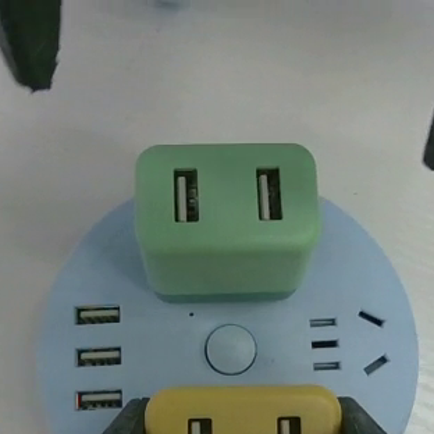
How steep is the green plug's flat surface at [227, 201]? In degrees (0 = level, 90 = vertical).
6°
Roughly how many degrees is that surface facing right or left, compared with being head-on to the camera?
0°
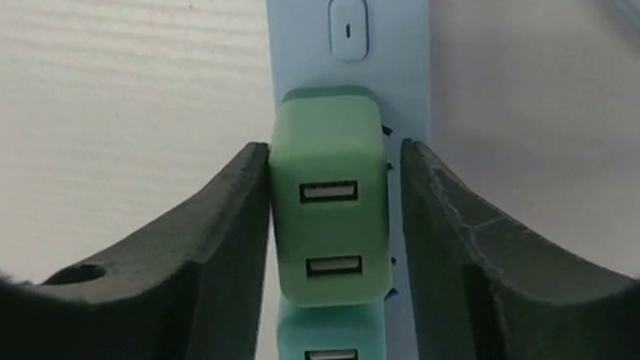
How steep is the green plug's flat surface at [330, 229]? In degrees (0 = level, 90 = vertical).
4°
